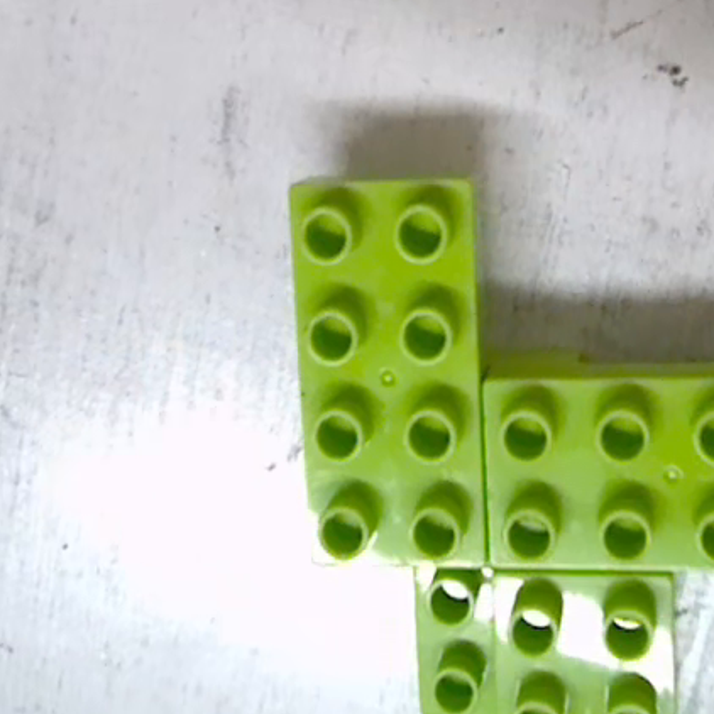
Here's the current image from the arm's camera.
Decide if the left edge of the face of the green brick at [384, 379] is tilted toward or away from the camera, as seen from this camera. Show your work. Normal (right, down, forward): [-0.26, 0.24, -0.93]
Result: away from the camera
